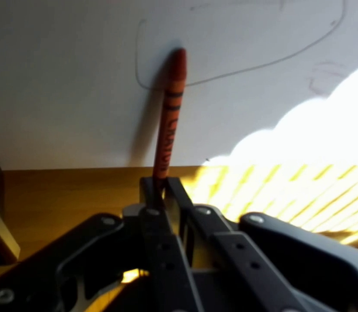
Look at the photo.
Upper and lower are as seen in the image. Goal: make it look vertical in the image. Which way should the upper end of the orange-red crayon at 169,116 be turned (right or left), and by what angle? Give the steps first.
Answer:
Ends: upper 181,48; lower 158,179
Result: turn it 10 degrees left
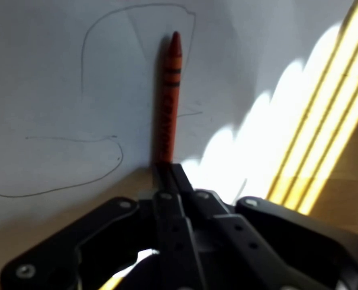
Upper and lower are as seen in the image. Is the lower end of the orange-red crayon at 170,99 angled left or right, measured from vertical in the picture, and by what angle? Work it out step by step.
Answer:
Ends: lower 164,162; upper 176,31
Result: 5 degrees left
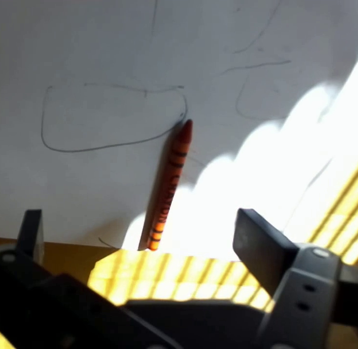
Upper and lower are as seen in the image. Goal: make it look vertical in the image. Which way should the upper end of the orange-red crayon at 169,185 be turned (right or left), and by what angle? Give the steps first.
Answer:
Ends: upper 188,119; lower 150,250
Result: turn it 16 degrees left
